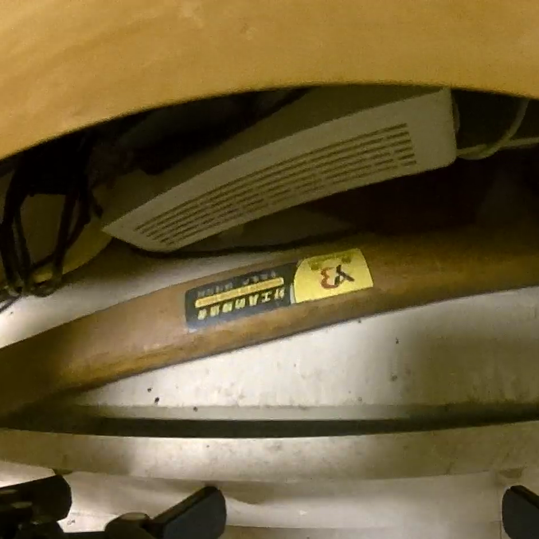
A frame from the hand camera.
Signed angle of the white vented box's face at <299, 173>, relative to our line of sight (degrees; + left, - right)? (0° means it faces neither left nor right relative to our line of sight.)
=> 5
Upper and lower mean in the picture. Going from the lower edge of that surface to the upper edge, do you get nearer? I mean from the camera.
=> Yes.
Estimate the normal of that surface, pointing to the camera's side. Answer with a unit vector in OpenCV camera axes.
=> (-0.07, 0.86, -0.50)
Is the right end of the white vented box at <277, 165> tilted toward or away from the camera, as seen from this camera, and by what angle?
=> 31° toward.
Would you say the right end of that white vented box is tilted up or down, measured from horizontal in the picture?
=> Up.
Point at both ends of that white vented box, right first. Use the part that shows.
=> <456, 116> and <109, 243>
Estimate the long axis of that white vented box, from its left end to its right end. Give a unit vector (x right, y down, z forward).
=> (0.83, -0.22, -0.51)
